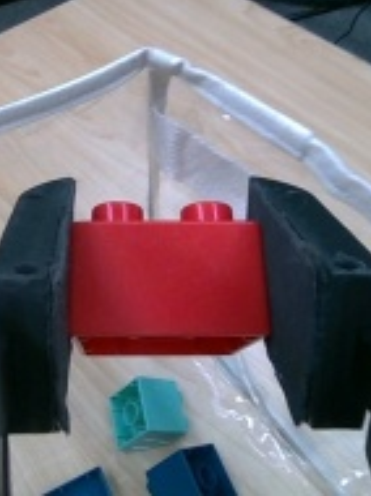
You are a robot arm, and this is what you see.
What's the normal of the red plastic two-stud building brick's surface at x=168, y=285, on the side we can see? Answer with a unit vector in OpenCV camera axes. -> x=0.16, y=-0.24, z=-0.96
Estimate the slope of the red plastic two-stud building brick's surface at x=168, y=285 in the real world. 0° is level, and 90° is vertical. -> 21 degrees
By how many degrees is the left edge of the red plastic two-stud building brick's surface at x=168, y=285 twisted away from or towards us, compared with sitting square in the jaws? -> 2 degrees towards
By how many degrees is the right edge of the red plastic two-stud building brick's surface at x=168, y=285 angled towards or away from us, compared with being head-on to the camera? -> 8 degrees away
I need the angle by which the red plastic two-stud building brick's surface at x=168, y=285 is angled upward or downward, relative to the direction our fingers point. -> 38 degrees up
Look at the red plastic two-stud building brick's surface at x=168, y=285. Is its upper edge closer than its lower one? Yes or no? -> no
